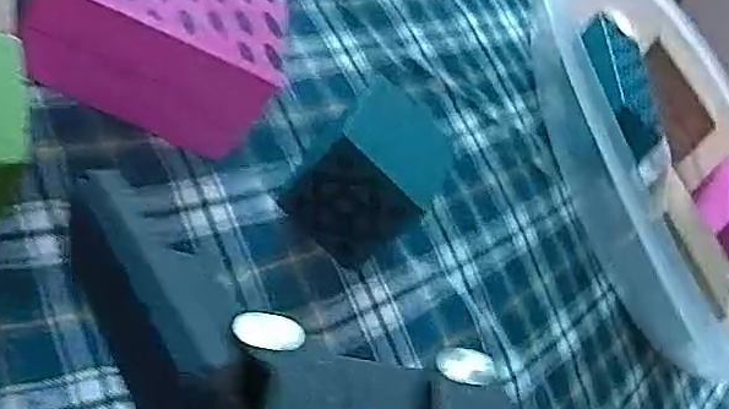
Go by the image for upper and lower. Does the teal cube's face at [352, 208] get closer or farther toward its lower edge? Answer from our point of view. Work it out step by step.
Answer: Normal (right, down, forward): x=-0.25, y=0.61, z=-0.75
Result: Farther.
